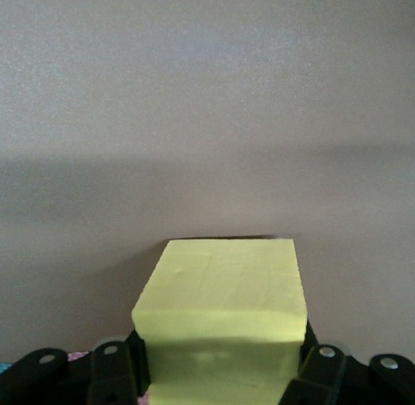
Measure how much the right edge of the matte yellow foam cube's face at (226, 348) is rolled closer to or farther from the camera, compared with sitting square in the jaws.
3 deg closer to the camera
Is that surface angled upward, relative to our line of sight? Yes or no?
no
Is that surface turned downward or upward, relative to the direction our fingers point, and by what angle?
12 deg downward
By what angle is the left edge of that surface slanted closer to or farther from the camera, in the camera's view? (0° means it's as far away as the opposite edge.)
8 deg farther from the camera
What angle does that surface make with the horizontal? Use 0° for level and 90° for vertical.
12 deg
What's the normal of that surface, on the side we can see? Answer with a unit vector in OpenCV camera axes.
[-0.17, 0.29, -0.94]
